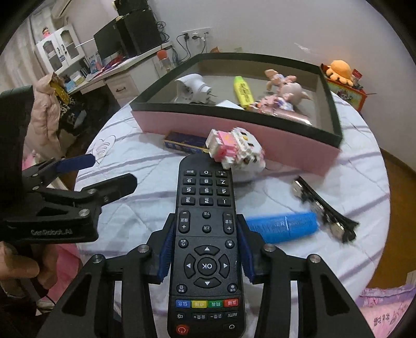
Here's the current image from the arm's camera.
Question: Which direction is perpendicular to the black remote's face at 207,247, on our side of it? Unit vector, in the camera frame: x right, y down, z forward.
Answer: (0.06, -0.66, -0.75)

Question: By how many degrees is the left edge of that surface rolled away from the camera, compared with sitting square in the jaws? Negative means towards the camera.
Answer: -3

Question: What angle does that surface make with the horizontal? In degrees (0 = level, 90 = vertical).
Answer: 15°.

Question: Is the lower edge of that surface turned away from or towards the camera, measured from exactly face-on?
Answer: Towards the camera.

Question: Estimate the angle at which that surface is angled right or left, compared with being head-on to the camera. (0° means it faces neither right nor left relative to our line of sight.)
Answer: Right by 4°.

